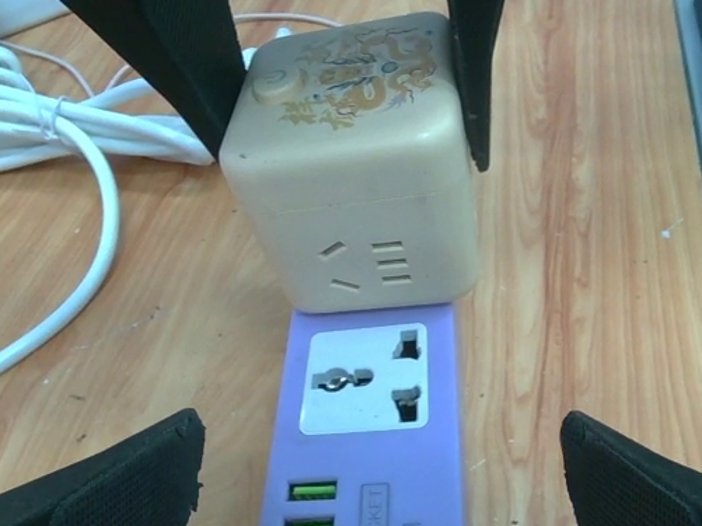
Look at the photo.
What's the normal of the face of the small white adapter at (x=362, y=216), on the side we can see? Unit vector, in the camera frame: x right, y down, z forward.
[-0.09, 0.71, -0.70]

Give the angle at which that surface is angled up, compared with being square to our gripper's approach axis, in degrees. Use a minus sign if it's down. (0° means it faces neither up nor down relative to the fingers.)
-3

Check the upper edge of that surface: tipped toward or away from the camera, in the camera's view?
toward

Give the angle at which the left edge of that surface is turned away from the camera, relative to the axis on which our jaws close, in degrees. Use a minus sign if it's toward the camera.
2

